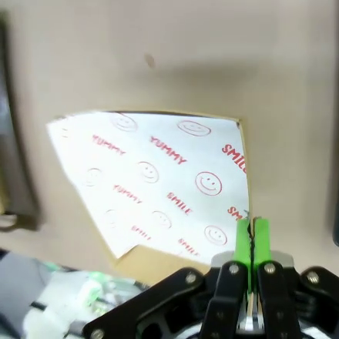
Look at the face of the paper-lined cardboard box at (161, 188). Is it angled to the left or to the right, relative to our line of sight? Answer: Left
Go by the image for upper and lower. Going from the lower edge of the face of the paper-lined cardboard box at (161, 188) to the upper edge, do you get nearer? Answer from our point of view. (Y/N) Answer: Y
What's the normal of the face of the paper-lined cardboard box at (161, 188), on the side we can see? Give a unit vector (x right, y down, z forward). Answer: x=-0.40, y=0.51, z=-0.76
